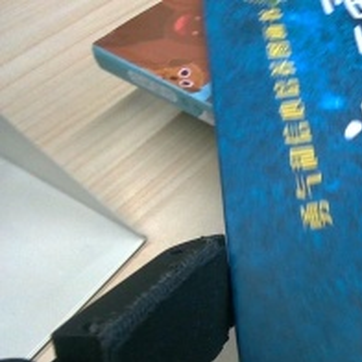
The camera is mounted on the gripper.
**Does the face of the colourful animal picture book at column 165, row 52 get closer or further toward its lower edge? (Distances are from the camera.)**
Closer.

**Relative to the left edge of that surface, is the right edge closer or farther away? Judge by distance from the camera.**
Closer.

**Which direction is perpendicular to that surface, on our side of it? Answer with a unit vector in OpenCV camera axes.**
[-0.30, -0.57, -0.77]

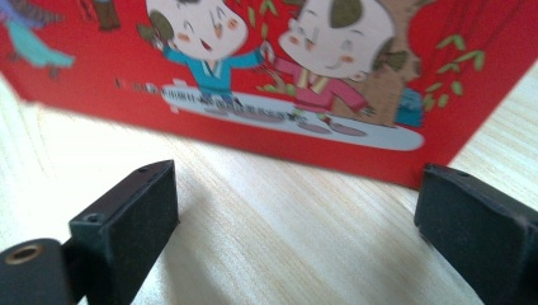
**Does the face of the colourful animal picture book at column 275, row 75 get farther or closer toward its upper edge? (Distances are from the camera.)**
Closer.

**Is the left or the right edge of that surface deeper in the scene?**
Left.

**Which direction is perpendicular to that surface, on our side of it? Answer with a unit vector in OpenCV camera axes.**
[-0.25, 0.71, -0.66]

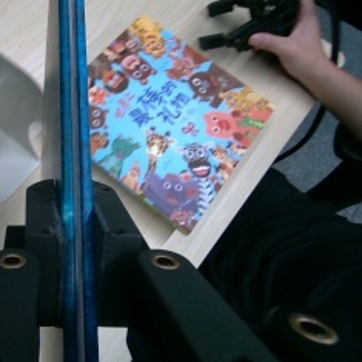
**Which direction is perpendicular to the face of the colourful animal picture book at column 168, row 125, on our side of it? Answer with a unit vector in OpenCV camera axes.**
[0.44, -0.35, -0.83]

